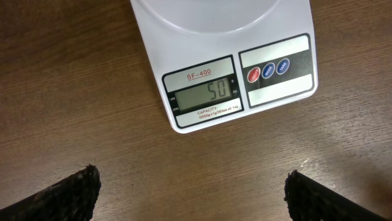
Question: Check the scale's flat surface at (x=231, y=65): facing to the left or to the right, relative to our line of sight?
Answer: Right.

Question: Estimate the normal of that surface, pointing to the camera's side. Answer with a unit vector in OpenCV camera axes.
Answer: x=0.08, y=0.27, z=-0.96

